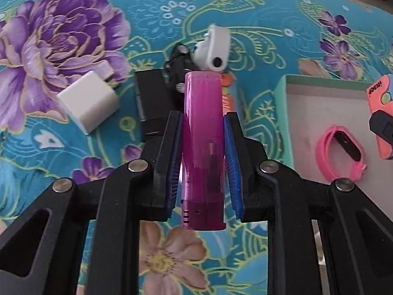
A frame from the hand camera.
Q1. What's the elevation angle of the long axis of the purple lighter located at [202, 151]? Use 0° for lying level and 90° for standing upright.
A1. 11 degrees

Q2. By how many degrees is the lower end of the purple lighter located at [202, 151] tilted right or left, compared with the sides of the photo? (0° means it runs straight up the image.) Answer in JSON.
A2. {"direction": "left", "degrees": 1}

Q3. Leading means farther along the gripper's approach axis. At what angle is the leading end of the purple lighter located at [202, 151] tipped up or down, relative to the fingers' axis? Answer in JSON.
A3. {"direction": "up", "degrees": 44}

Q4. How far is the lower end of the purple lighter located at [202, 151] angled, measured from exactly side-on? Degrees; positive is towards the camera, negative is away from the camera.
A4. 9

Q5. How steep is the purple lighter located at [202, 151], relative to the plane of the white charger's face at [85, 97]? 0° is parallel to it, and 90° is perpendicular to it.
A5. 13 degrees

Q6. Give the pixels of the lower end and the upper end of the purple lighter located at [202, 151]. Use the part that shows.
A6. [201, 230] and [203, 71]

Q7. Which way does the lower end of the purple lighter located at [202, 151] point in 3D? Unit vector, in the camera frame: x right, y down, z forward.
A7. (-0.02, 0.99, -0.15)

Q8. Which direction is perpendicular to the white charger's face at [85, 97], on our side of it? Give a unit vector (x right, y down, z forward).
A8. (0.15, -0.37, -0.92)

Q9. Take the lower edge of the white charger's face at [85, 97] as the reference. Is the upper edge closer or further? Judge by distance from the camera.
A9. Further

